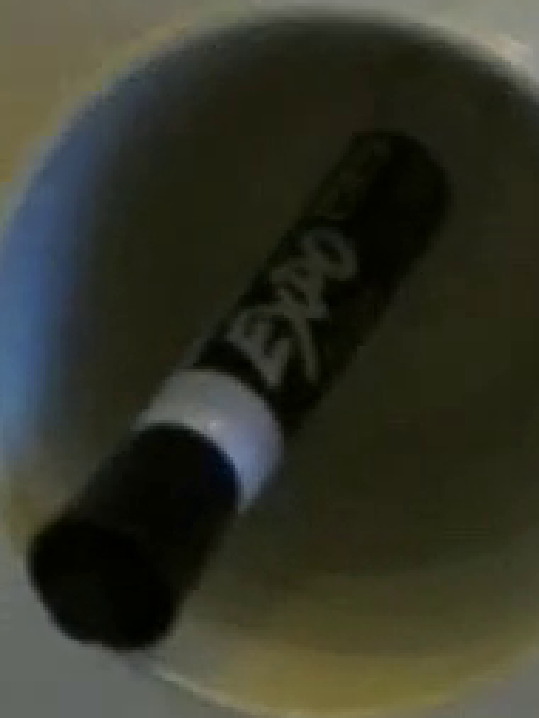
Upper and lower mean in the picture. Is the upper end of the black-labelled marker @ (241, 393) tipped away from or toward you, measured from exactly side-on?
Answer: Away.
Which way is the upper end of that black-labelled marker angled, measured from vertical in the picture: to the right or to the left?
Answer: Right.
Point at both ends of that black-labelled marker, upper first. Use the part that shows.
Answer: (422, 145) and (66, 632)
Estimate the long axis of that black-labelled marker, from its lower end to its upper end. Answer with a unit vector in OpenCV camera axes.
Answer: x=0.38, y=-0.51, z=0.77
